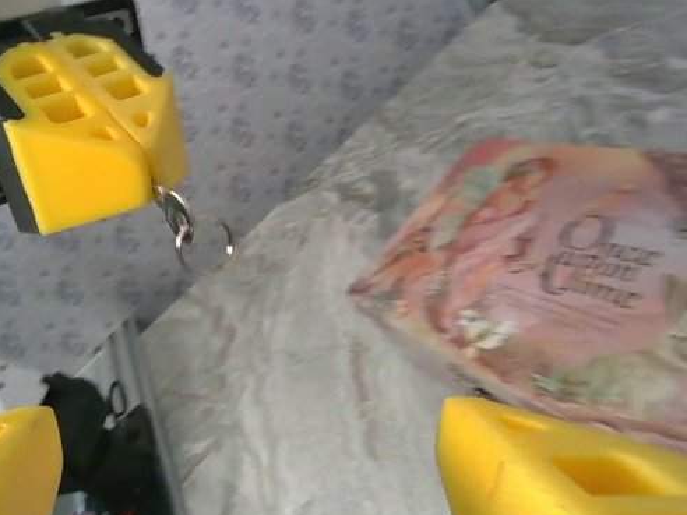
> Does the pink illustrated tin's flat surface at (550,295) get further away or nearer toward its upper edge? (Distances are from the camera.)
further away
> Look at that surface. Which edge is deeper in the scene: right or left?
the left edge
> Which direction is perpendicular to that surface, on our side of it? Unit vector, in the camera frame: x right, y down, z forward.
x=-0.53, y=-0.62, z=-0.58
